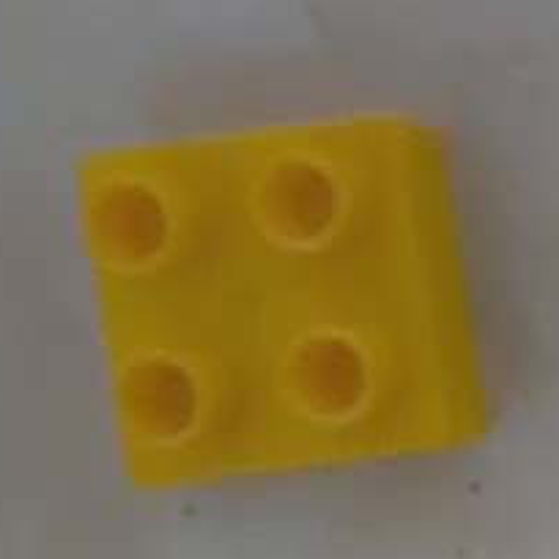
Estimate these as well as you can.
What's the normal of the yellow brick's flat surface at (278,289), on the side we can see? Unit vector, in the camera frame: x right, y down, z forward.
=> (-0.44, 0.02, -0.90)
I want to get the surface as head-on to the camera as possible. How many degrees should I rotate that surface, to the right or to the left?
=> Turn it 26 degrees to the right.
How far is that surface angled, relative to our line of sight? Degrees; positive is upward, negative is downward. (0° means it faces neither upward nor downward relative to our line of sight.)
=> -2
